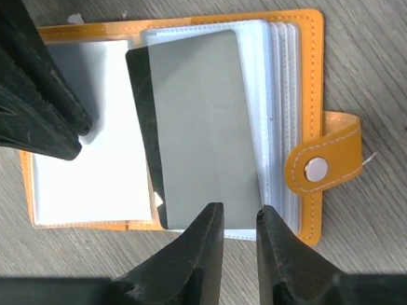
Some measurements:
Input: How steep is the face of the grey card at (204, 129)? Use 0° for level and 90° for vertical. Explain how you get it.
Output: Normal (right, down, forward): [-0.41, 0.21, -0.89]
Up: [-0.38, 0.23, -0.90]
Result: 2 degrees
